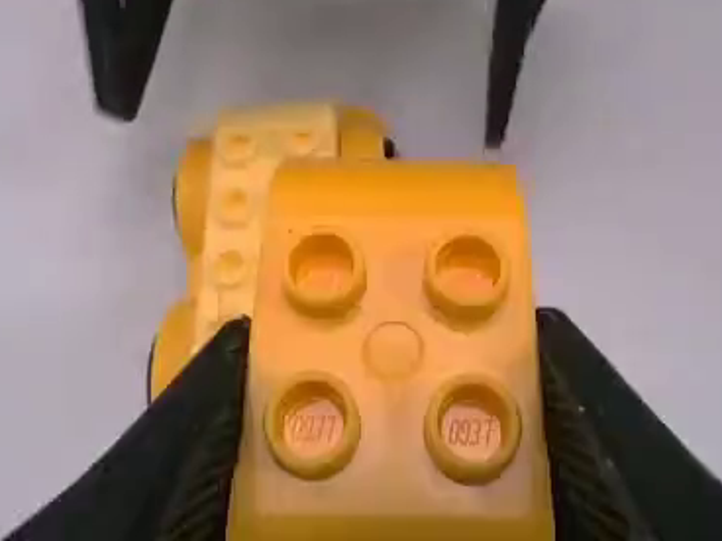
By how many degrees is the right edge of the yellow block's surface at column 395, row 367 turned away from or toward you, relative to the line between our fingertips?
Toward by 2°.
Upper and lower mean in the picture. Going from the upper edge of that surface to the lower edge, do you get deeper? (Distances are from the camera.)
Nope.
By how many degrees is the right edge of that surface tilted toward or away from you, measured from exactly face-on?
Toward by 2°.
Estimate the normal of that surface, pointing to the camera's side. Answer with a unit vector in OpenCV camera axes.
(-0.07, -0.39, -0.92)
